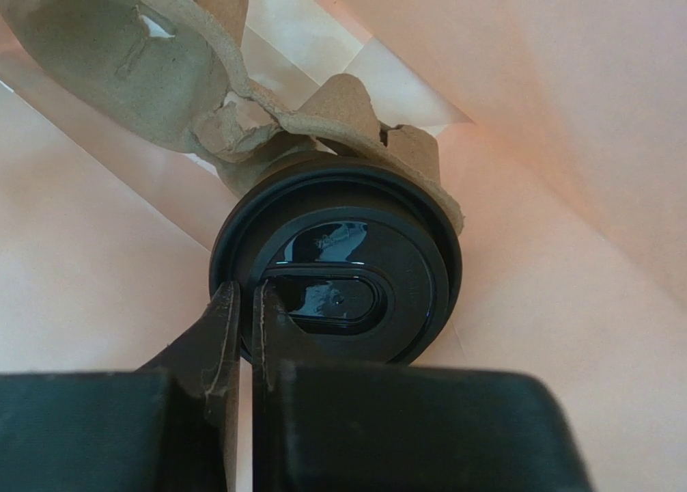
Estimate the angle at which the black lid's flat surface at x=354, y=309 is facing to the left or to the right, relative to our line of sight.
right by 10°
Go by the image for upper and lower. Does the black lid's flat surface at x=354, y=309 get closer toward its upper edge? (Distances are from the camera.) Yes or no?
yes
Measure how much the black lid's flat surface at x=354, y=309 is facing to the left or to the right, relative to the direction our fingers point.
left by 4°
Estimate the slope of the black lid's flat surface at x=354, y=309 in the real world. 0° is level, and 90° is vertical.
44°
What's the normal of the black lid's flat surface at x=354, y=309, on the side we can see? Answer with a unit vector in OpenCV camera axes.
[0.14, 0.29, -0.95]
